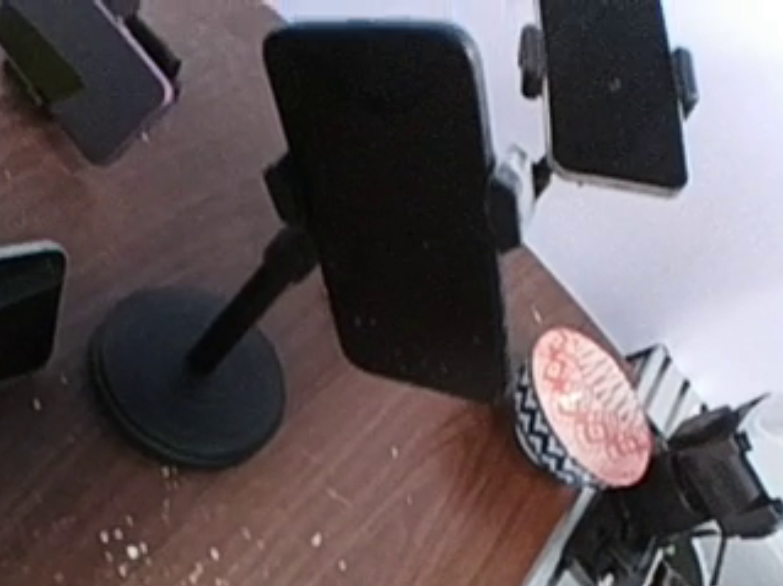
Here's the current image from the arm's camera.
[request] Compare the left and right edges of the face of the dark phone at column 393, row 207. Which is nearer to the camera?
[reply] The right edge
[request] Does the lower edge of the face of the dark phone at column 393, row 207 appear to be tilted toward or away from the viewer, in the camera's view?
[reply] Away from the viewer
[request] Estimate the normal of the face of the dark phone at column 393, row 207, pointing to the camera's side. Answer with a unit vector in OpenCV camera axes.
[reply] (-0.43, 0.57, -0.70)
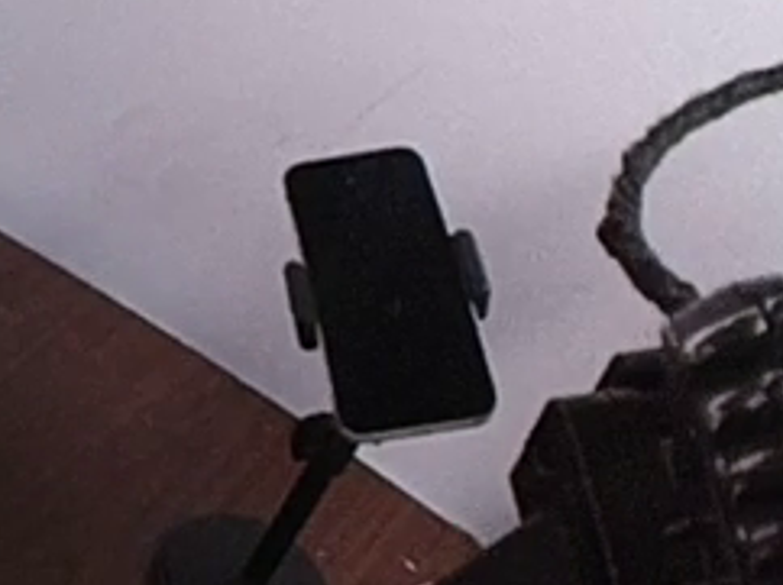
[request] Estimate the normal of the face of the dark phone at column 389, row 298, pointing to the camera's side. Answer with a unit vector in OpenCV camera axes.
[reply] (0.04, -0.54, -0.84)
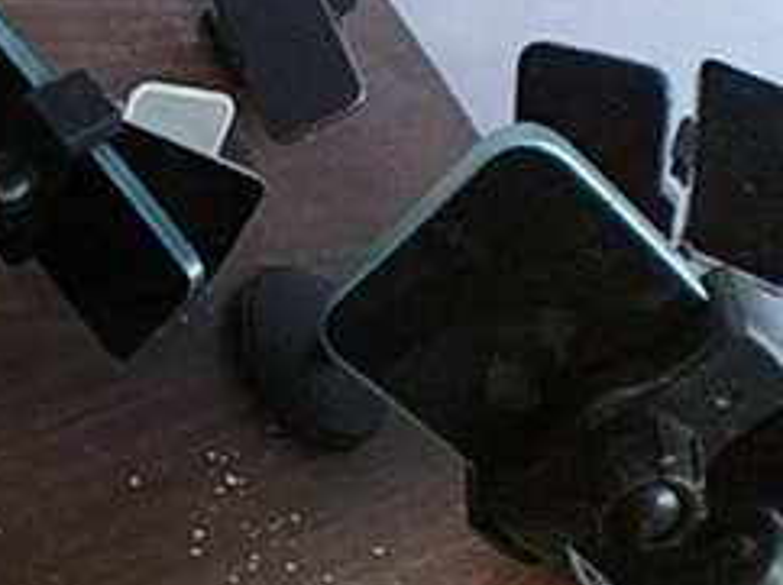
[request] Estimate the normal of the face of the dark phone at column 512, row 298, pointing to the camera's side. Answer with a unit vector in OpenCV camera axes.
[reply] (-0.03, 0.56, -0.83)
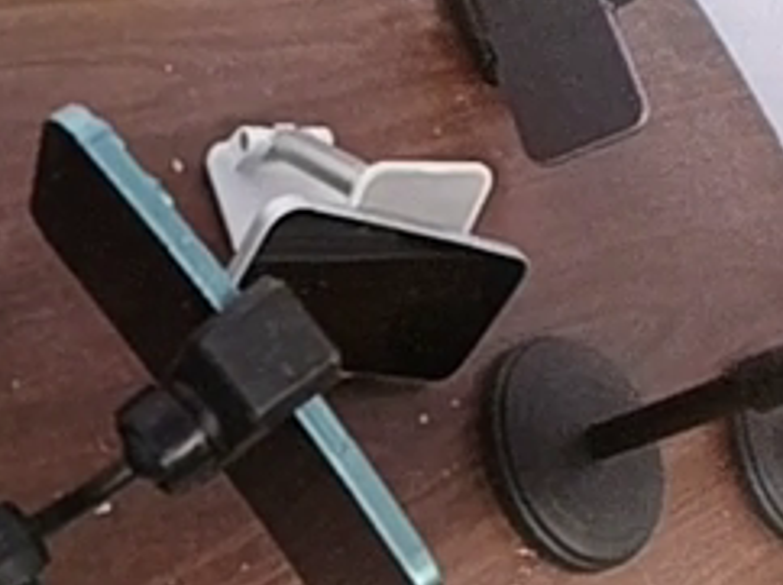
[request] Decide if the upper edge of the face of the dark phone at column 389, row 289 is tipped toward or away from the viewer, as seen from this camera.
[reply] Toward the viewer
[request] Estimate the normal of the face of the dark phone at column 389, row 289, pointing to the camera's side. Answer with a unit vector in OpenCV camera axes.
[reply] (0.52, 0.64, -0.57)
